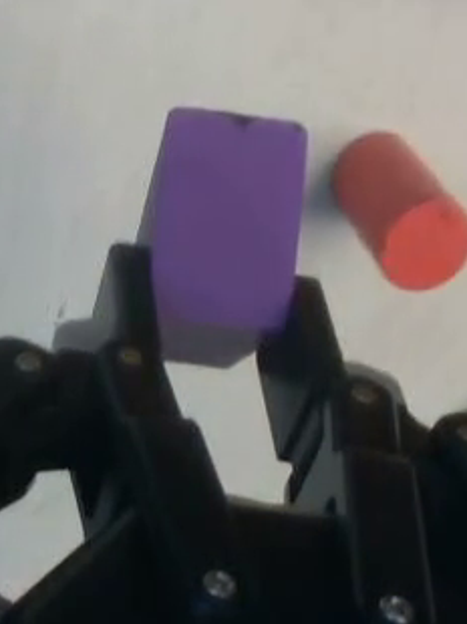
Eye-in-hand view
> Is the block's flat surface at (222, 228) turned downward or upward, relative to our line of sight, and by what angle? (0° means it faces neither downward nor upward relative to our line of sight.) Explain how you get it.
Normal (right, down, forward): x=0.15, y=-0.37, z=-0.92
Result: up by 26 deg
